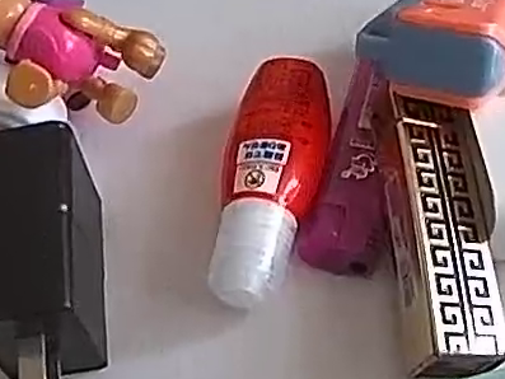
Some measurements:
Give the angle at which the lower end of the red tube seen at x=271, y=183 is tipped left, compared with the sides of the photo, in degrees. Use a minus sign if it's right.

14

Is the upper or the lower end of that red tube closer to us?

The lower end.

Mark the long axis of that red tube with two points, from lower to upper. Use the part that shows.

x=239, y=308 and x=302, y=57

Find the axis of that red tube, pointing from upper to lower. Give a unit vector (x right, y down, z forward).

x=-0.22, y=0.83, z=-0.52

